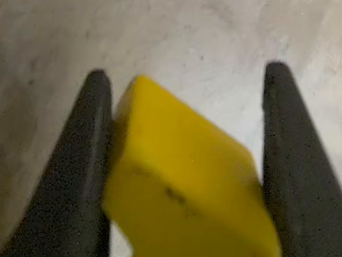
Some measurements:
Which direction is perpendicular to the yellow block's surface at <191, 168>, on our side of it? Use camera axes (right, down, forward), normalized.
x=0.53, y=-0.70, z=-0.49
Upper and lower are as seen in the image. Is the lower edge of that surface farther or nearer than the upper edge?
nearer
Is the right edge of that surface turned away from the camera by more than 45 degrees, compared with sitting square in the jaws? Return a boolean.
false
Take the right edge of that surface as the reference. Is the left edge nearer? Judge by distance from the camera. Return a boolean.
true
